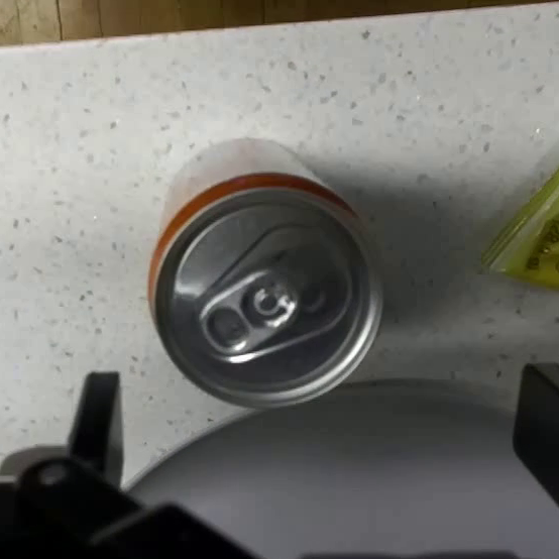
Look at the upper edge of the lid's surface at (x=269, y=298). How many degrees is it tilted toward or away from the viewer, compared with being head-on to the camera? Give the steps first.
Normal (right, down, forward): x=0.13, y=0.25, z=-0.96
Result: 16° toward
